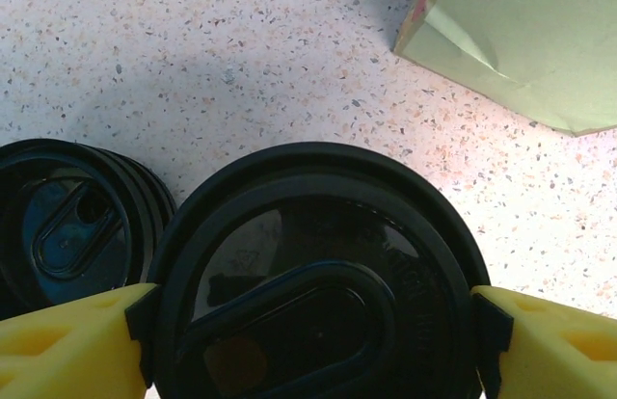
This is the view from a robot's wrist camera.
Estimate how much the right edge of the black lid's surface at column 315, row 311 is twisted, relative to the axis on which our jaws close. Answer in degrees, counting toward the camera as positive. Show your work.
Normal (right, down, forward): [0.01, 0.06, -1.00]
Line between the fingertips: [1.00, 0.00, -0.02]
Result: -2
